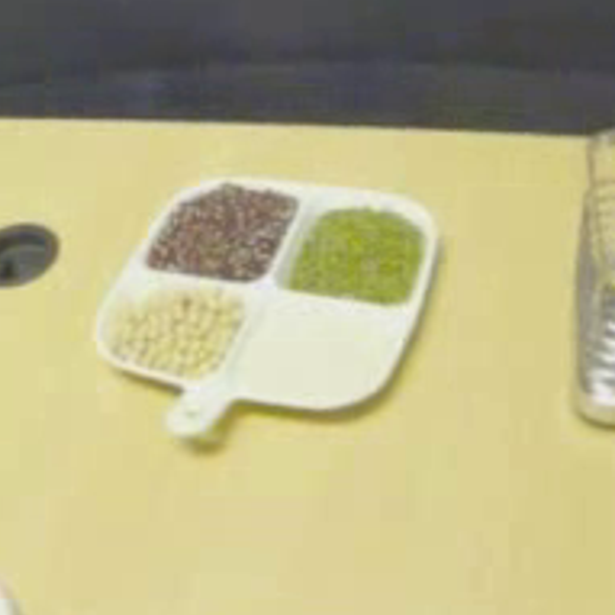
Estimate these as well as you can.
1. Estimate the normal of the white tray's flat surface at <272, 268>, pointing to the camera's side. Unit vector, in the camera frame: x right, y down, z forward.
x=-0.06, y=-0.67, z=-0.74
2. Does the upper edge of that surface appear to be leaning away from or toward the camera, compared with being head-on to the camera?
away
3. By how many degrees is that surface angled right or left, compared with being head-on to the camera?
7 degrees left
